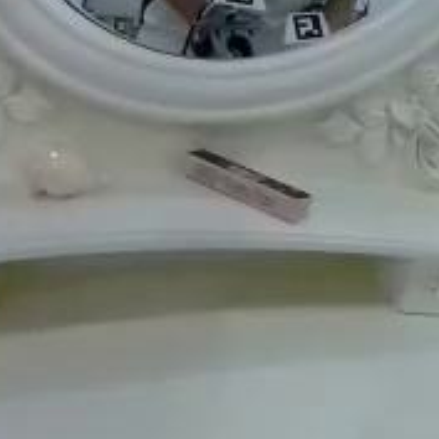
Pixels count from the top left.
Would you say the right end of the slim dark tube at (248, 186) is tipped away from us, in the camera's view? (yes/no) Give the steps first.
Ends: right (308, 212); left (185, 158)
Axis, left to right (right, down, forward): x=0.69, y=0.34, z=-0.64
Result: no
